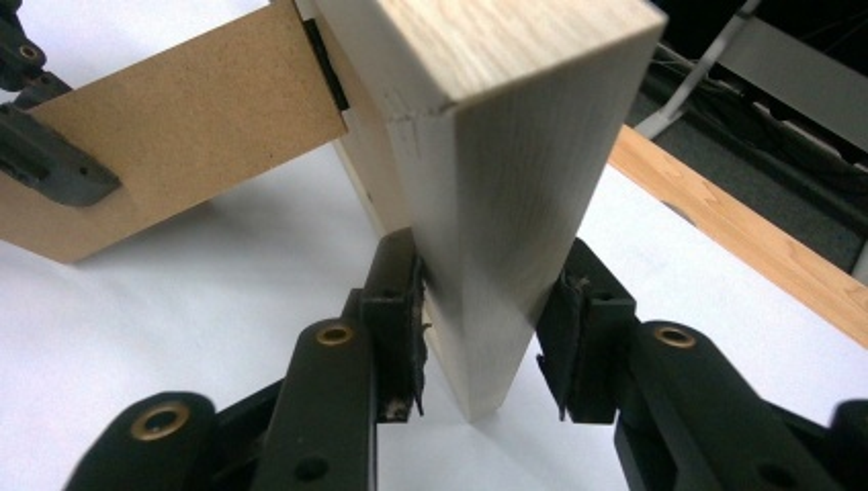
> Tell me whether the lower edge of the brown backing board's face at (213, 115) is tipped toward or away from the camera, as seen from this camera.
away
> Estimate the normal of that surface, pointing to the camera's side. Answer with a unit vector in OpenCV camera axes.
[0.16, 0.47, -0.87]
